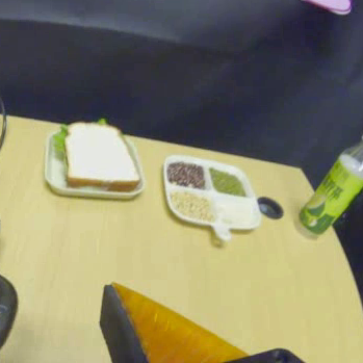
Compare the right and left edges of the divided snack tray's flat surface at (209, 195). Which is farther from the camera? Right
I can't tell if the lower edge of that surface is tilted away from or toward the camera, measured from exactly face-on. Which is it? Toward
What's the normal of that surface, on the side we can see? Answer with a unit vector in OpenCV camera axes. [0.33, -0.72, -0.61]
